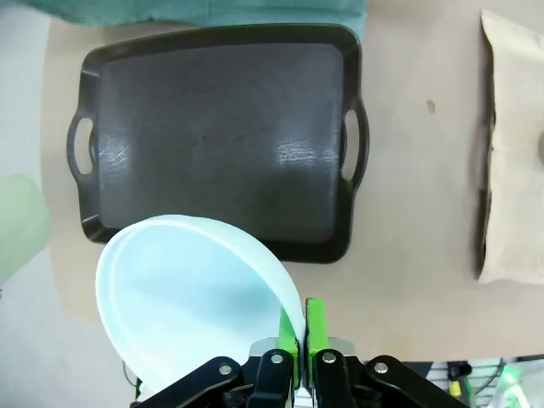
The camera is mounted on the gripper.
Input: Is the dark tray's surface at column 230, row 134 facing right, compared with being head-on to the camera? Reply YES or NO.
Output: NO
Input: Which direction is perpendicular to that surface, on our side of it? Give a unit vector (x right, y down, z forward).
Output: (-0.18, 0.16, -0.97)
